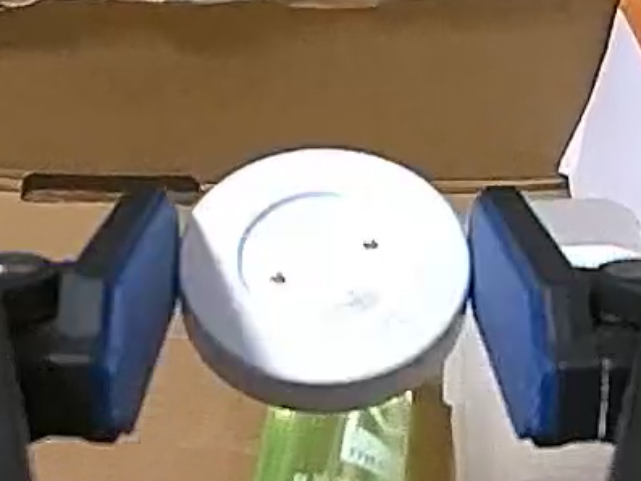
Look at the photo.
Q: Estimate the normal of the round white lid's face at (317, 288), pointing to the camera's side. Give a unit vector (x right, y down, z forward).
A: x=0.03, y=-0.63, z=-0.77
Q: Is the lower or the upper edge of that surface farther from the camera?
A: Upper.
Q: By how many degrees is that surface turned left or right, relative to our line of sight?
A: 2 deg right.
